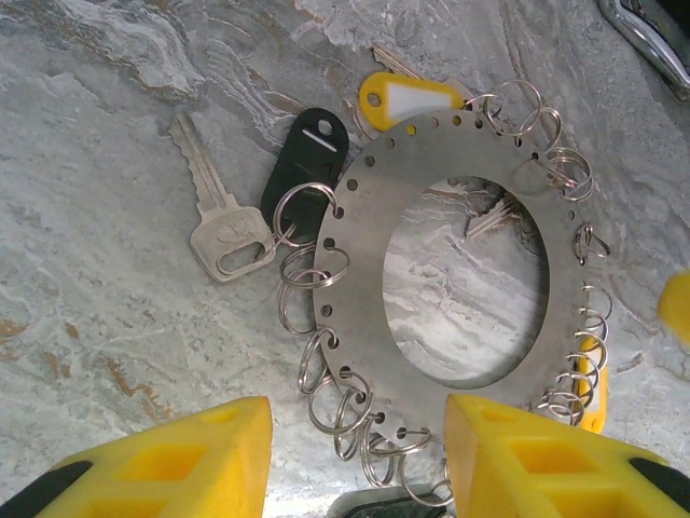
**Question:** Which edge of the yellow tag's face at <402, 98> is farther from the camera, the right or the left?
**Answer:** The right edge.

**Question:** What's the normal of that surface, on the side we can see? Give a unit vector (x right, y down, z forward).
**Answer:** x=0.39, y=0.01, z=-0.92

